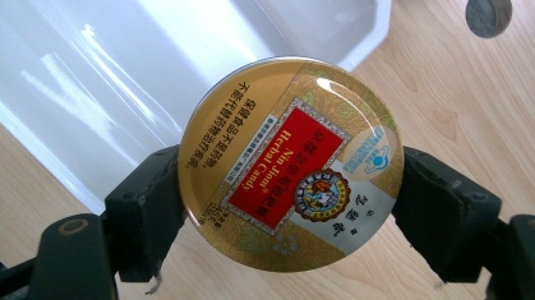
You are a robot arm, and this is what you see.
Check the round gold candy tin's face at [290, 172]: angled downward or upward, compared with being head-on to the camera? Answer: downward
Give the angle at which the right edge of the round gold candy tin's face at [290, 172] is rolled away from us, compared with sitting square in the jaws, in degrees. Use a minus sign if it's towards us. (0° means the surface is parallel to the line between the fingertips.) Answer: 0
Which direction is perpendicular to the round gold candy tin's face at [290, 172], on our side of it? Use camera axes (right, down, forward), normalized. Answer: [0.02, 0.22, -0.98]
